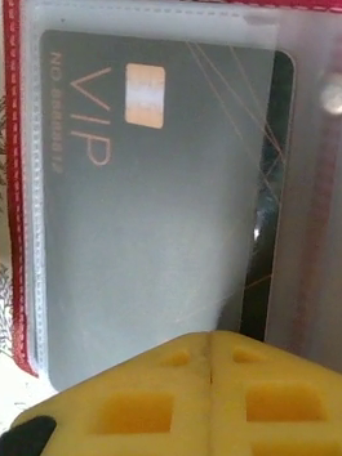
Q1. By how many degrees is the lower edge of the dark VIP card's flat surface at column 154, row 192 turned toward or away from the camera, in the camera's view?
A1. Away by 16°

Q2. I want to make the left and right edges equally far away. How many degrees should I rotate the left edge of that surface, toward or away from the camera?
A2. Turn it toward the camera by 39°

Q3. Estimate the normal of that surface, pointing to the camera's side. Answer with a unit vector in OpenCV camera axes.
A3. x=-0.59, y=0.27, z=-0.76

